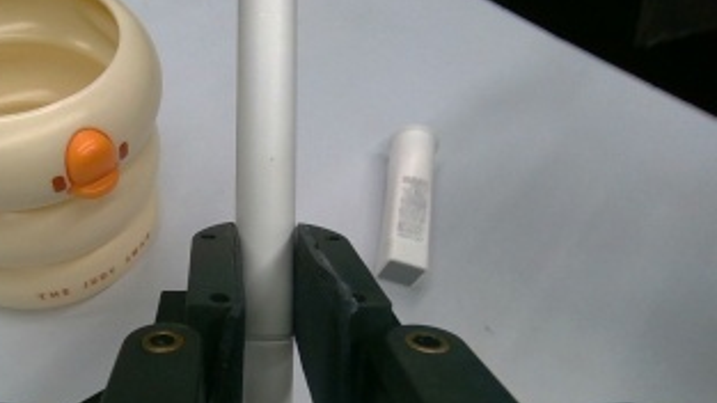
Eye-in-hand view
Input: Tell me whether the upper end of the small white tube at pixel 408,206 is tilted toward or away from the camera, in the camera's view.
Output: Away
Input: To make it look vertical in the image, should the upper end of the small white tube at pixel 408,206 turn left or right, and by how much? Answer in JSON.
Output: {"turn": "left", "degrees": 5}
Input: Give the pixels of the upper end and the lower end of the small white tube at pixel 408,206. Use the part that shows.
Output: 416,124 and 400,284
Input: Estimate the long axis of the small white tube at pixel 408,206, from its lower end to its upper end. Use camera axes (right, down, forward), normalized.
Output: (0.11, -0.76, 0.64)
